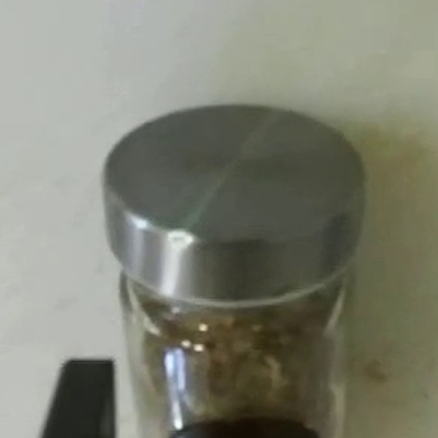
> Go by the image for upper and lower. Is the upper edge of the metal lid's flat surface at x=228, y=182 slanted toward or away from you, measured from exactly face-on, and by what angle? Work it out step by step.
Normal (right, down, forward): (-0.01, -0.83, -0.56)
Result: 58 degrees away from me
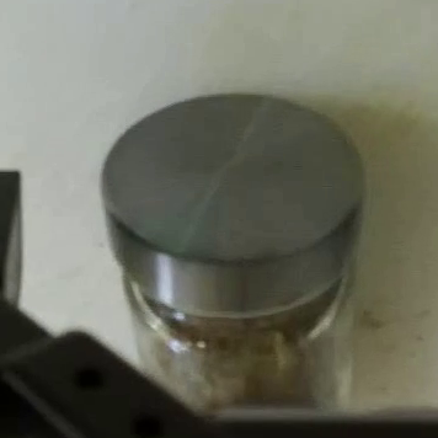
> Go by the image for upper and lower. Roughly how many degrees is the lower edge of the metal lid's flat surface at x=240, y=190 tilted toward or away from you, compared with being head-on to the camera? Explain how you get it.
Normal (right, down, forward): (-0.03, -0.73, -0.68)
Result: 49 degrees toward me
